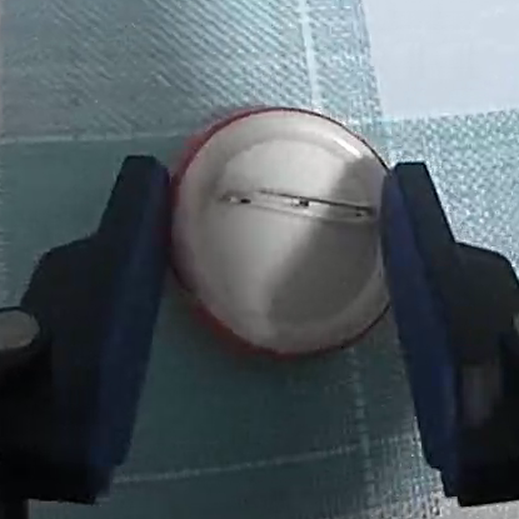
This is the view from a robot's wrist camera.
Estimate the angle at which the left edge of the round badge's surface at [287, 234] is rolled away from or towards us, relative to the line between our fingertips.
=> 6 degrees towards
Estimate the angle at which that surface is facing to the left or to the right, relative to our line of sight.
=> 8 degrees right
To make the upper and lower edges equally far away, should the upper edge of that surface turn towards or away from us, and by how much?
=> turn it 3 degrees towards us
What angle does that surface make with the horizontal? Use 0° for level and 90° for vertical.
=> 7 degrees
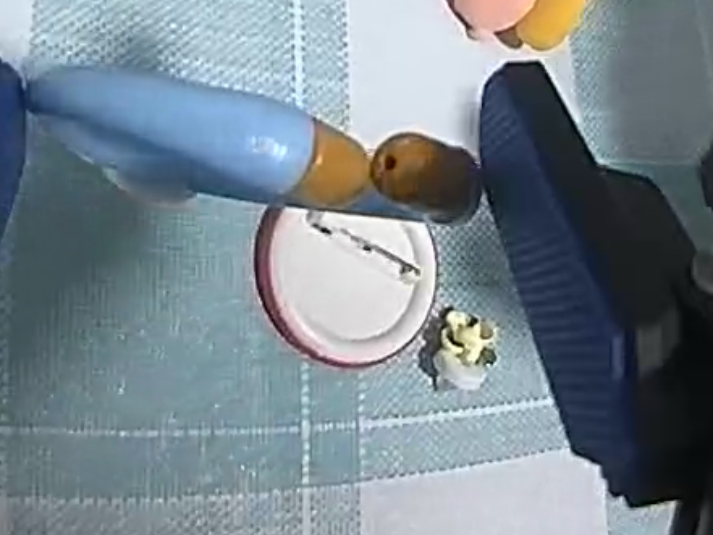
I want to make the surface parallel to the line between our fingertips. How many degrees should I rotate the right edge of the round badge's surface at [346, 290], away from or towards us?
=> turn it 28 degrees towards us
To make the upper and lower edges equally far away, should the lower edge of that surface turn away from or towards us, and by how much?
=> turn it 6 degrees away from us
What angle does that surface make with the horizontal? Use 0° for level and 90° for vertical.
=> 1 degree
